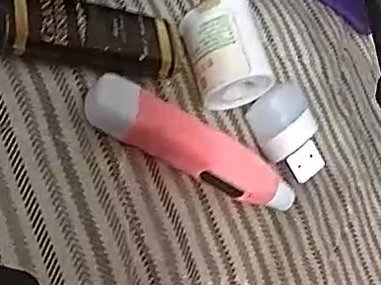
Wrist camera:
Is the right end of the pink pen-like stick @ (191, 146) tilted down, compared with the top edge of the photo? yep
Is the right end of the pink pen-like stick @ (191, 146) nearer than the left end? nope
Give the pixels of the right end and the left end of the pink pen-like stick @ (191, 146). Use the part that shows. (291, 203) and (87, 91)
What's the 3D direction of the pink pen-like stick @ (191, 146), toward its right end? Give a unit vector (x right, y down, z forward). (0.79, 0.41, 0.47)
